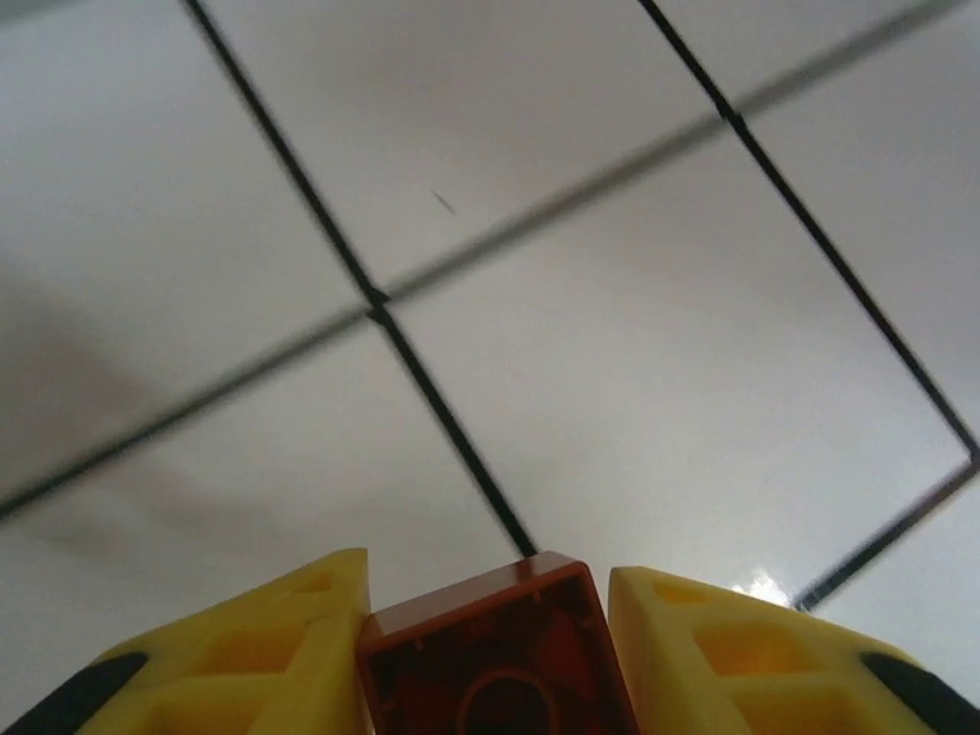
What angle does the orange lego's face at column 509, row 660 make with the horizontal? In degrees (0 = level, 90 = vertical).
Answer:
2°
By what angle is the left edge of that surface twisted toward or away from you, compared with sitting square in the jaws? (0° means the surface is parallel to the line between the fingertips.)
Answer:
toward by 8°
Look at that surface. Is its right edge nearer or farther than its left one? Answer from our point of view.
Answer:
farther
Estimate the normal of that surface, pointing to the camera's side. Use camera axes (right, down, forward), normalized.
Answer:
[0.14, -0.19, -0.97]
